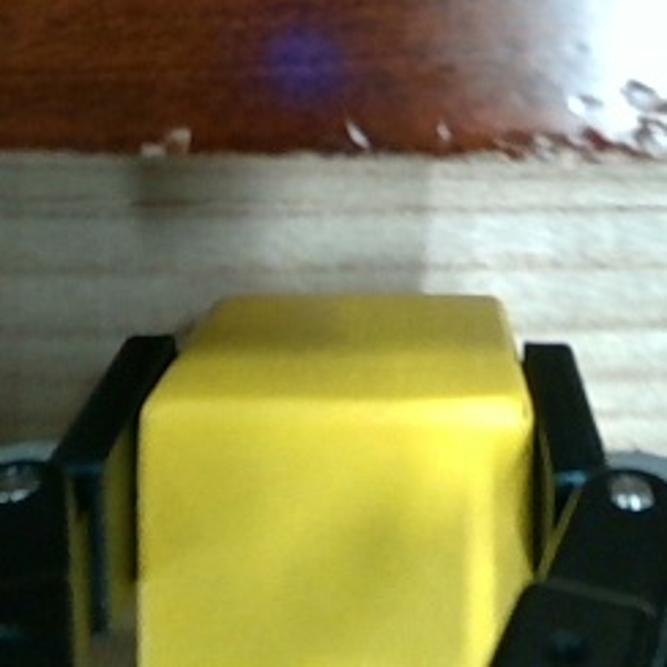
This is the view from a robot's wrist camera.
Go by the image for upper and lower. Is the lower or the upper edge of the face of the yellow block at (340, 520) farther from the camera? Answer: Lower.
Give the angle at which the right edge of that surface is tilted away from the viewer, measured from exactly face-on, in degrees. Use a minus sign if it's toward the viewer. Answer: -3
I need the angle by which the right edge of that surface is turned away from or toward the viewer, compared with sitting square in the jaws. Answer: Away by 1 degree.
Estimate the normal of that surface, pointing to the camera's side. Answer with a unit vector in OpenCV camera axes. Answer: x=-0.06, y=0.21, z=-0.98
